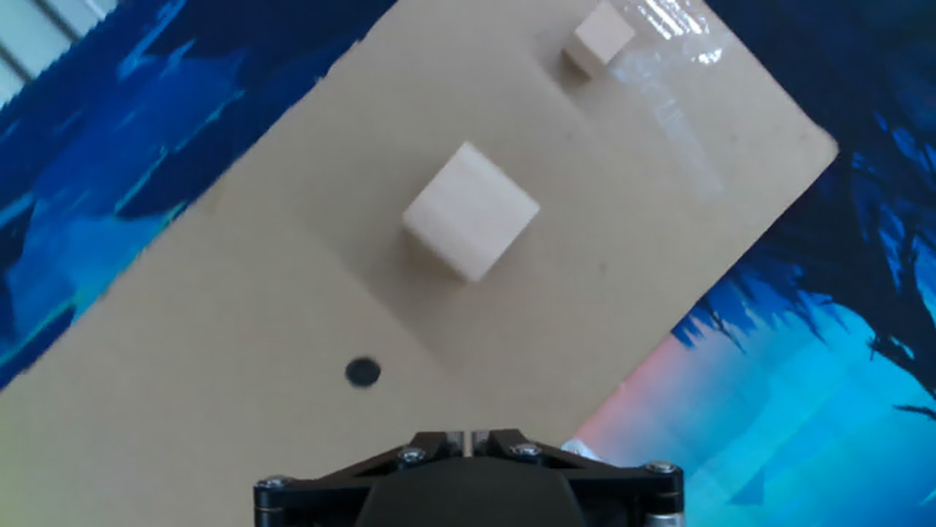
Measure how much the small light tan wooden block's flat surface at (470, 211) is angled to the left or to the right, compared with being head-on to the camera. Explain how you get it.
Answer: Normal (right, down, forward): x=0.08, y=0.00, z=-1.00
Result: to the right by 5°
